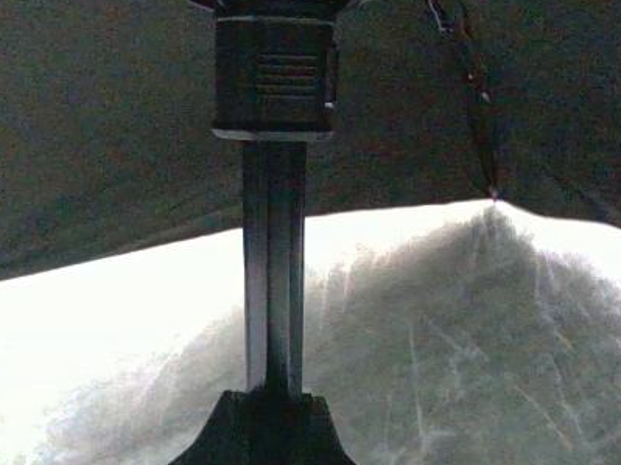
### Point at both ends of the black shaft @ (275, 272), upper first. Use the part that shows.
(272, 142) and (278, 398)

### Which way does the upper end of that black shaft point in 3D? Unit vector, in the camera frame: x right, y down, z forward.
(-0.01, -0.99, -0.16)

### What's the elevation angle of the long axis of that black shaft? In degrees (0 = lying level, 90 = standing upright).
50°

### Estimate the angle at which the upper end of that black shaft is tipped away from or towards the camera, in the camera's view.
towards the camera by 13°

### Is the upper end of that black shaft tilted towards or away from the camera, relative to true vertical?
away from the camera

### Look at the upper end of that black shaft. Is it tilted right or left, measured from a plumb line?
right

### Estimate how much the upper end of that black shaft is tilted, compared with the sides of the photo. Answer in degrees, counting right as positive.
-1

